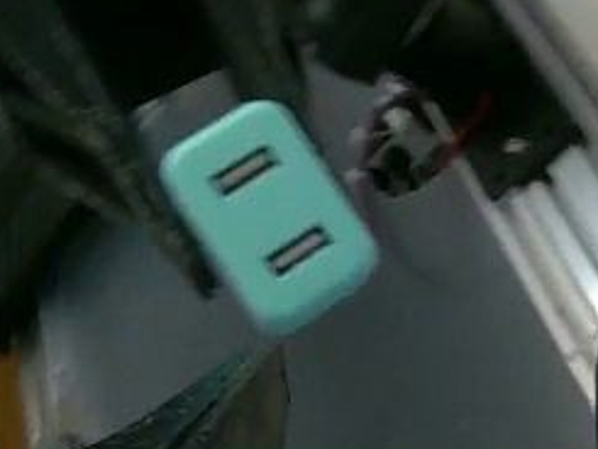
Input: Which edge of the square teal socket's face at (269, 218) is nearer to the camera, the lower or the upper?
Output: Lower.
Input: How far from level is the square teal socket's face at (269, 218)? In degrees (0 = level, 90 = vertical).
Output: 53°.
